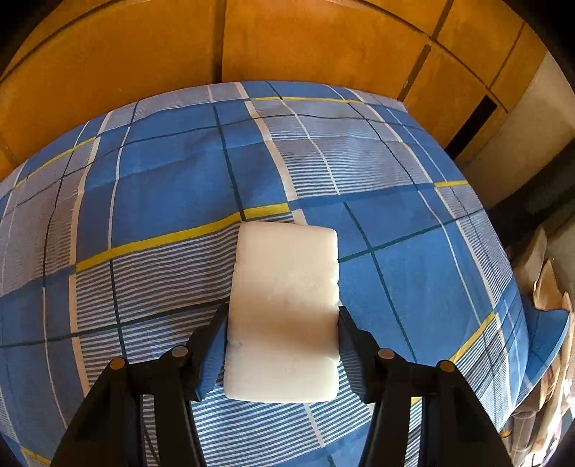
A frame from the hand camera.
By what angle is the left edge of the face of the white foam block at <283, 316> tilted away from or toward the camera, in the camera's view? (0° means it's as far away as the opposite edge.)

toward by 4 degrees

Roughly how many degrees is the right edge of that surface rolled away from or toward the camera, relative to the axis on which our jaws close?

away by 4 degrees

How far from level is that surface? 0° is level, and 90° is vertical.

5 degrees

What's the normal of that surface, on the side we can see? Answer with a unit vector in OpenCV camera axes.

(0.09, -0.43, -0.90)

